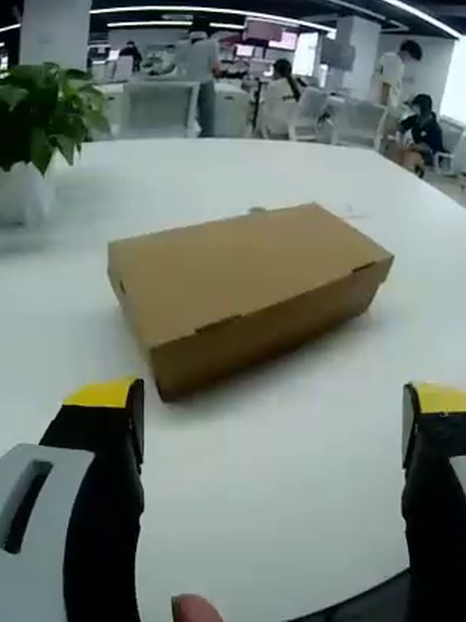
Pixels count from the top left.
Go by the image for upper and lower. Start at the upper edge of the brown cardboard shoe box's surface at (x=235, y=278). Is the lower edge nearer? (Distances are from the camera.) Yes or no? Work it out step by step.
Normal (right, down, forward): x=0.06, y=-0.70, z=-0.71
Result: Yes
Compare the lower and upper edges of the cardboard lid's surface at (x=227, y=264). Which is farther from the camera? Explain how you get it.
Normal (right, down, forward): x=0.06, y=-0.70, z=-0.71
Result: Upper
